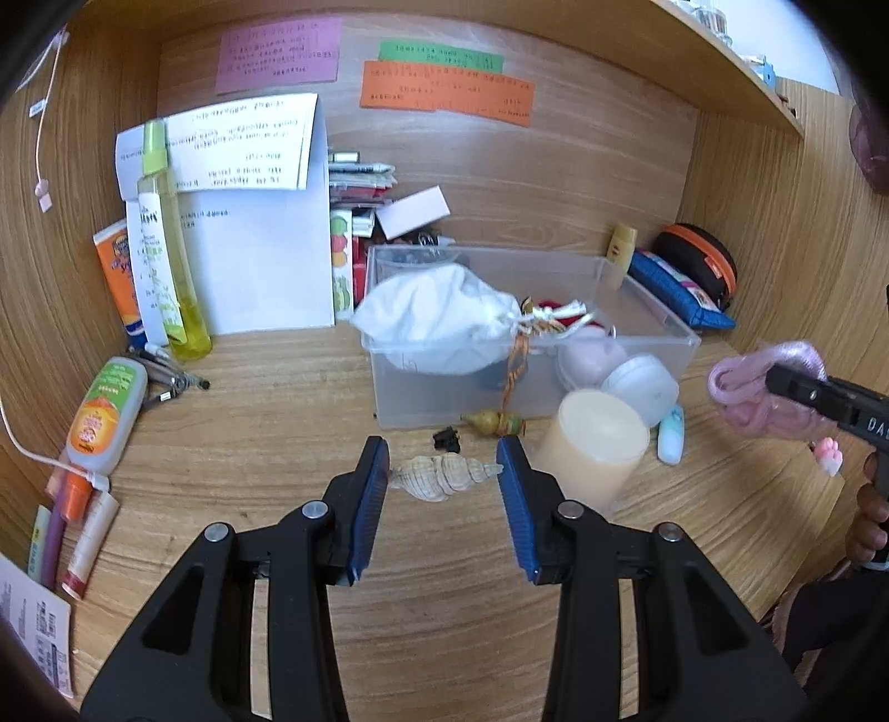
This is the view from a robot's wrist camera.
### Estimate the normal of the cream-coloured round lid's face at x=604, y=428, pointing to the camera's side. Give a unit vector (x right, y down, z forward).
[0.11, -0.80, -0.59]

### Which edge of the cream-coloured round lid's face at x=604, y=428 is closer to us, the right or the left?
left

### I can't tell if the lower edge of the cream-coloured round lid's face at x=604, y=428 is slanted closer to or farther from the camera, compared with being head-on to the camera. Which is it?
closer

